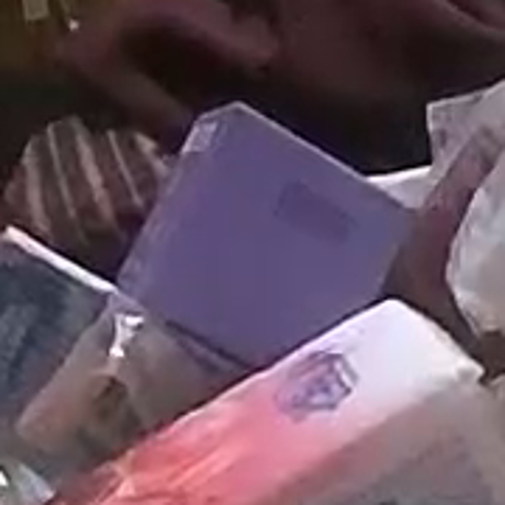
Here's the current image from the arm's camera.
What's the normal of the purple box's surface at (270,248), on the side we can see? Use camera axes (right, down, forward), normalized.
x=0.22, y=-0.22, z=-0.95

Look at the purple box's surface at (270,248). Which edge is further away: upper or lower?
The upper edge

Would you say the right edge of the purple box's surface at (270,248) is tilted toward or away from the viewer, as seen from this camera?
Away from the viewer

